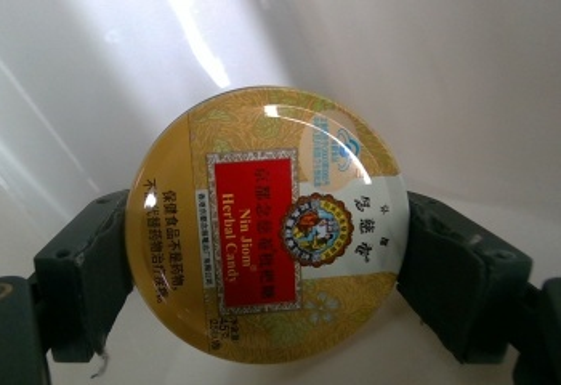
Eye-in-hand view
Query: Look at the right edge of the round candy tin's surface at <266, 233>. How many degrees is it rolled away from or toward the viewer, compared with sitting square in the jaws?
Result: Away by 2 degrees
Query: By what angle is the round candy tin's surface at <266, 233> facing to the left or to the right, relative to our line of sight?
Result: Right by 8 degrees
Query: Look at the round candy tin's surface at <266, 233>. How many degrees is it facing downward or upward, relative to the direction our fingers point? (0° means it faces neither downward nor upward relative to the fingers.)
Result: Up by 7 degrees
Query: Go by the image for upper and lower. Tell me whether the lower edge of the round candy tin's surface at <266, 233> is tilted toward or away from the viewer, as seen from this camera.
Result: Away
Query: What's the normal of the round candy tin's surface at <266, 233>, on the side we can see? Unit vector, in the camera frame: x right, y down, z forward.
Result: (0.17, 0.18, -0.97)
